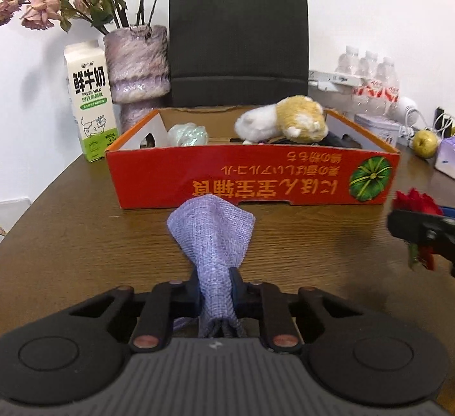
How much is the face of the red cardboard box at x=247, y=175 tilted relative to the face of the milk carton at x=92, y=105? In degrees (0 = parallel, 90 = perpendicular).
40 degrees

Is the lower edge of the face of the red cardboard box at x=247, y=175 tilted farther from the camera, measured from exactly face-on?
Yep

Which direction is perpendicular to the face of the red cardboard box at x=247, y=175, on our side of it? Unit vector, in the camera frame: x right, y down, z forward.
[0.02, 0.59, -0.80]

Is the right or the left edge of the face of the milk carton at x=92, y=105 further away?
Right

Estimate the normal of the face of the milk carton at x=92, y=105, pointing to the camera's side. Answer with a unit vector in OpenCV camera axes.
[0.65, 0.41, -0.64]

